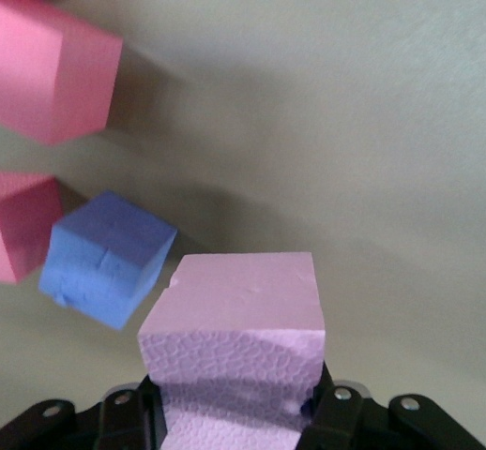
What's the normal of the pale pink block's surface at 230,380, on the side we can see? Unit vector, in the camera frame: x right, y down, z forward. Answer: (-0.09, 0.35, -0.93)
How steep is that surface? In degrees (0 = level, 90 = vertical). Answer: 8°
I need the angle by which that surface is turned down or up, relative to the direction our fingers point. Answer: down by 14°
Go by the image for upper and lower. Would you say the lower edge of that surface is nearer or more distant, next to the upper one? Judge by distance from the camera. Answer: more distant
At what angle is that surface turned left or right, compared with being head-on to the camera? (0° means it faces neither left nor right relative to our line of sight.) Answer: left by 9°
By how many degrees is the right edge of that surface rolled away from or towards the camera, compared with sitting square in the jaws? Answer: towards by 2°
